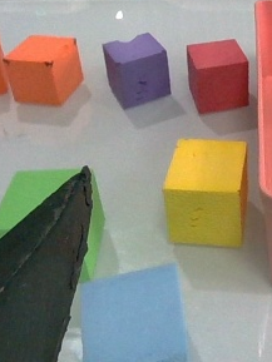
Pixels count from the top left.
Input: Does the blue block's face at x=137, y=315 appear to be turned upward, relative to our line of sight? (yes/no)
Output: yes
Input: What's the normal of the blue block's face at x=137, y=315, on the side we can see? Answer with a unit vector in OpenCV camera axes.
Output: [-0.14, -0.74, -0.66]
